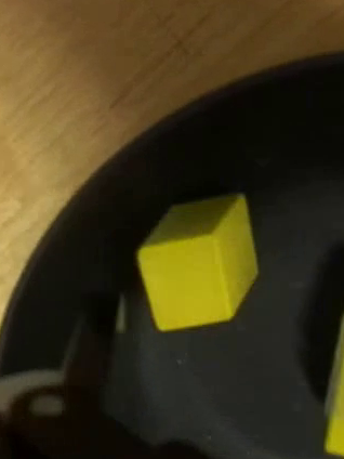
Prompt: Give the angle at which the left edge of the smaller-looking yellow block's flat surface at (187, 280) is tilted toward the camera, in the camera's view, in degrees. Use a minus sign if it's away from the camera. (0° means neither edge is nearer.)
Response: -9

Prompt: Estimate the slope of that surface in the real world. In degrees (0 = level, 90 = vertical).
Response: 9°

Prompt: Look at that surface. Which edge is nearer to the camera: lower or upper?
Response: upper

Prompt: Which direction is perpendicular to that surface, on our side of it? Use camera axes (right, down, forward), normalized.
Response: [-0.16, 0.32, -0.93]

